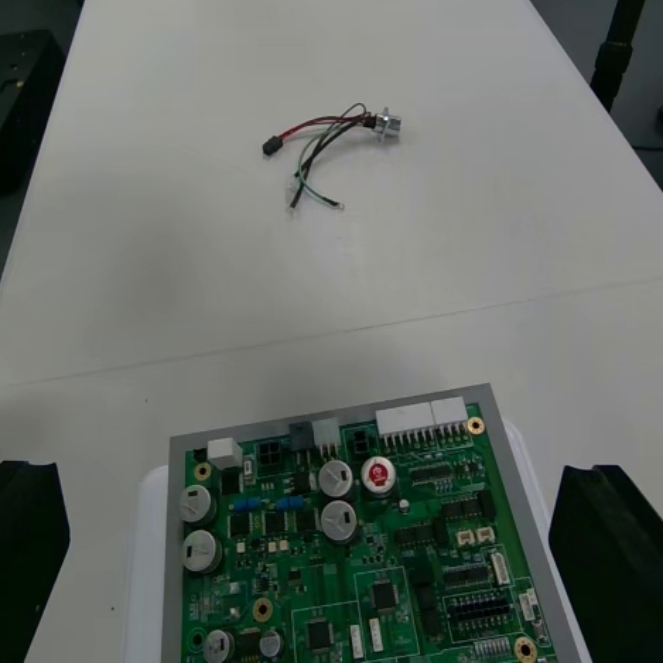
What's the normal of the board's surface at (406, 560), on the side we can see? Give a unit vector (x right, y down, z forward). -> x=-0.12, y=-0.39, z=-0.91
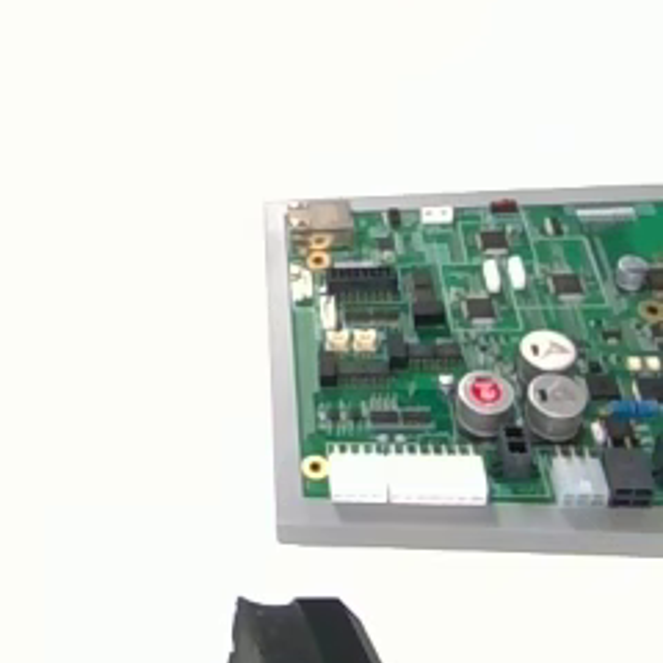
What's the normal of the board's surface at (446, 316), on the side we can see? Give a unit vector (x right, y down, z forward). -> x=0.01, y=-0.64, z=-0.76
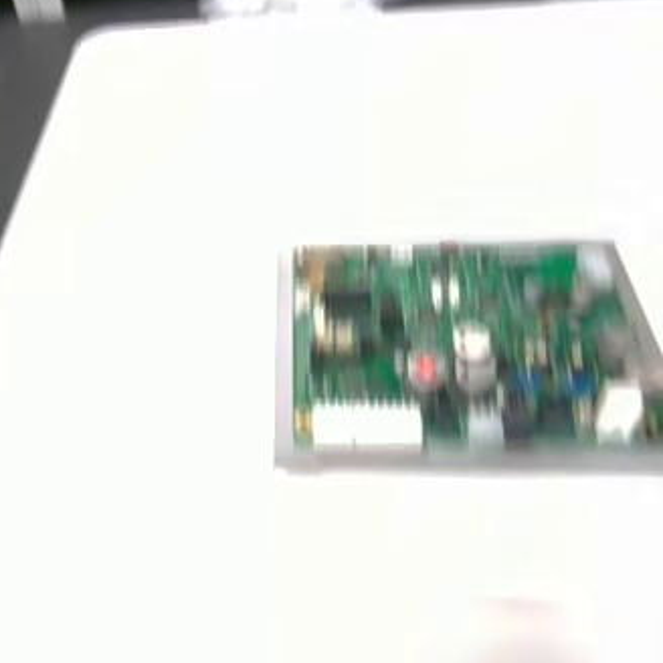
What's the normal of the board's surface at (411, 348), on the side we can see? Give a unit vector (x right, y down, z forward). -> x=0.04, y=-0.70, z=-0.71
